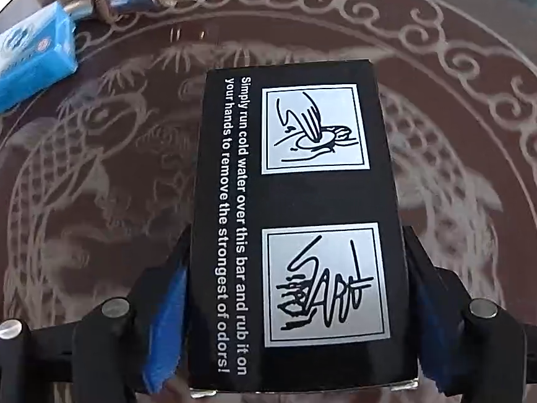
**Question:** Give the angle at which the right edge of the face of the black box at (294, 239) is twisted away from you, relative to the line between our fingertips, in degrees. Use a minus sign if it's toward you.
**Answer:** -3

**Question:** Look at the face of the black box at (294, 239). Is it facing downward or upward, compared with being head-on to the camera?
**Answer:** up

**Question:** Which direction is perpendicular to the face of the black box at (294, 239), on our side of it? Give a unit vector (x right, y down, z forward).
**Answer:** (-0.12, -0.35, -0.93)

